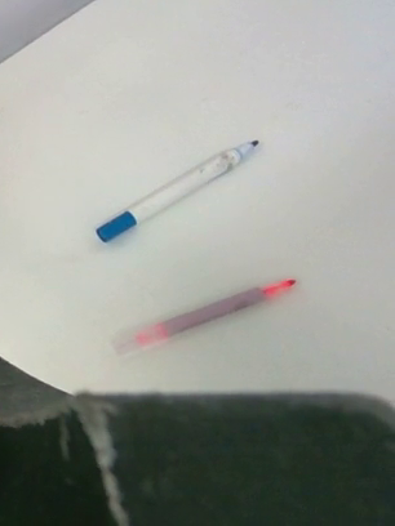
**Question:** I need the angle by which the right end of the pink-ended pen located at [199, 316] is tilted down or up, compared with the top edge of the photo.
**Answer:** 21 degrees up

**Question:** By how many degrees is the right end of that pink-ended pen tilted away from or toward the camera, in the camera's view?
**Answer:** 13 degrees away

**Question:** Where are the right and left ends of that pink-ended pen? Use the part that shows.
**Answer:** [295, 280] and [115, 348]

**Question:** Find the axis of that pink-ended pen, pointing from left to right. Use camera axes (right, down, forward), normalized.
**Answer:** x=0.87, y=-0.42, z=0.25

